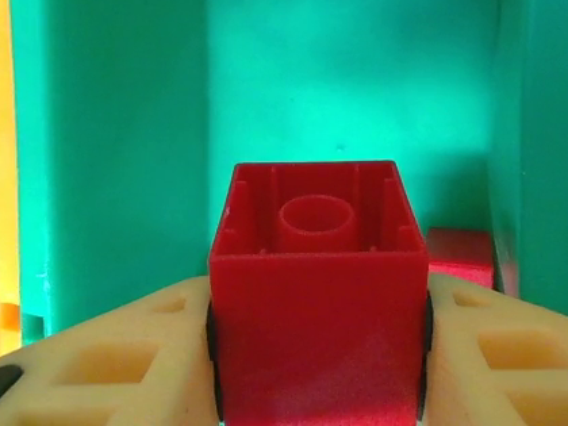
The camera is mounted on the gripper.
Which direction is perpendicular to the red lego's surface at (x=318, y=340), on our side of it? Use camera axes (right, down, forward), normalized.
x=-0.04, y=0.43, z=-0.90
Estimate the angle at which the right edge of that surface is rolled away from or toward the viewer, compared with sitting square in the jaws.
0°
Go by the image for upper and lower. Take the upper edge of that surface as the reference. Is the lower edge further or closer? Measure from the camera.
further
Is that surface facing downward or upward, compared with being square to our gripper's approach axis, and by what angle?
11° up
